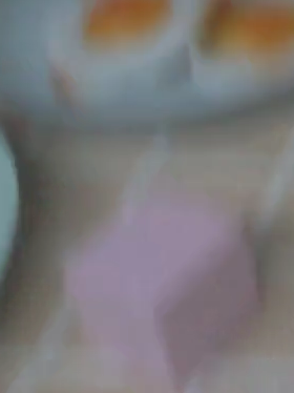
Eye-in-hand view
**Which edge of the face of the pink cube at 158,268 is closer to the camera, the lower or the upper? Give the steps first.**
Normal (right, down, forward): (-0.26, -0.72, -0.64)
Result: lower

